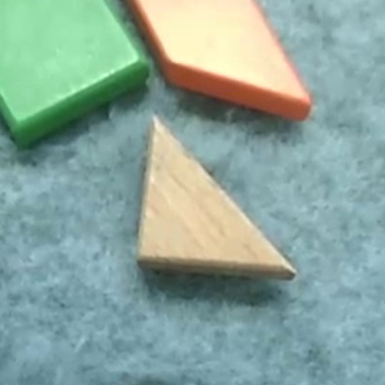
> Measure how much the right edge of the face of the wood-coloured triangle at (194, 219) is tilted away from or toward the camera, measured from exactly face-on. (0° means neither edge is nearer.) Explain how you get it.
Normal (right, down, forward): [0.05, -0.40, -0.91]
Result: Away by 4 degrees.
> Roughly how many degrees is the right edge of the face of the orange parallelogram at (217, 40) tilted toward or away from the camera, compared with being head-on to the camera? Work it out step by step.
Normal (right, down, forward): [0.06, -0.40, -0.91]
Result: Away by 6 degrees.
